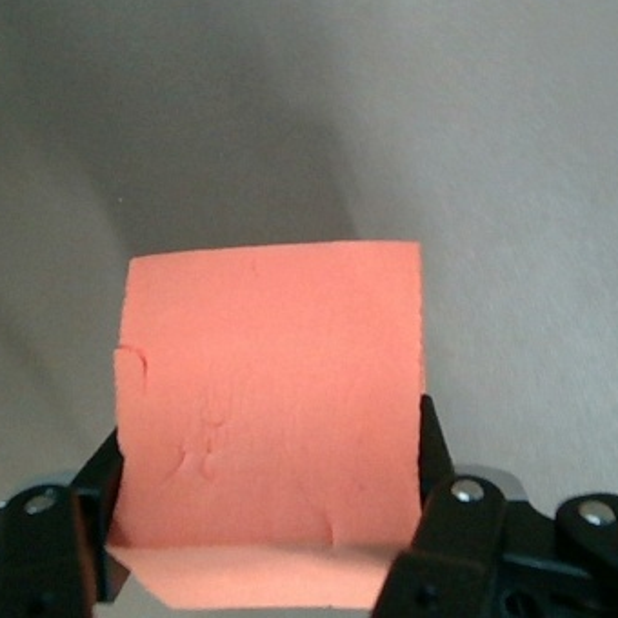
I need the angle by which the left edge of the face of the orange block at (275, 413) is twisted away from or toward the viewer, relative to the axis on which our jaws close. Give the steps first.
Normal (right, down, forward): x=-0.14, y=-0.37, z=-0.92
Line between the fingertips: x=1.00, y=-0.01, z=-0.02
Result: away from the viewer by 6°
